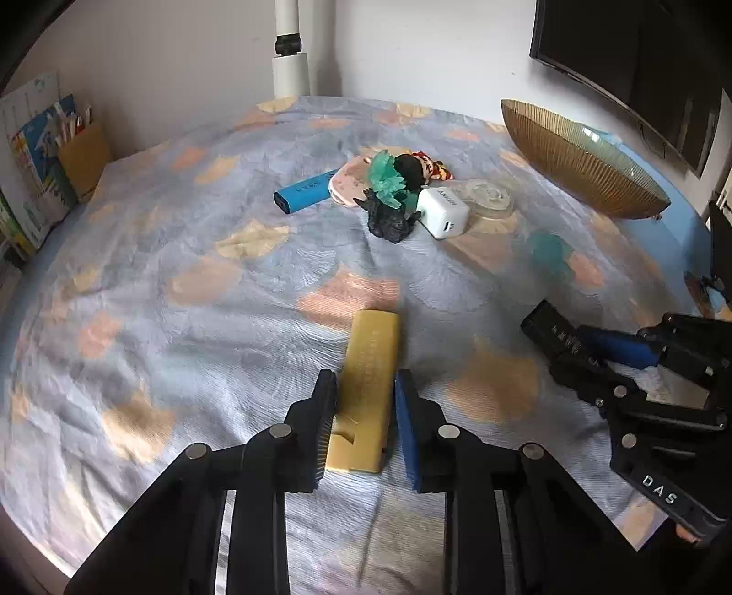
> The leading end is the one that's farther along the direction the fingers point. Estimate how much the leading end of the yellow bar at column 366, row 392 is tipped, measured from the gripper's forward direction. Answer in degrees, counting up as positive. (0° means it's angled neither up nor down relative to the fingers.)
41
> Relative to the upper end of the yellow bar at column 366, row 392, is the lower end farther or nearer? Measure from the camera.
nearer
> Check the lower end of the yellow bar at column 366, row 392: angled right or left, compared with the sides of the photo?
left
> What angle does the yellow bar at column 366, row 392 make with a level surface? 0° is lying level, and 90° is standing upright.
2°
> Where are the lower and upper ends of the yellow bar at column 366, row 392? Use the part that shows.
column 353, row 475 and column 377, row 309
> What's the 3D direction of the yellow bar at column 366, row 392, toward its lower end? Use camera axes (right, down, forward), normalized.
(-0.13, 0.81, -0.58)
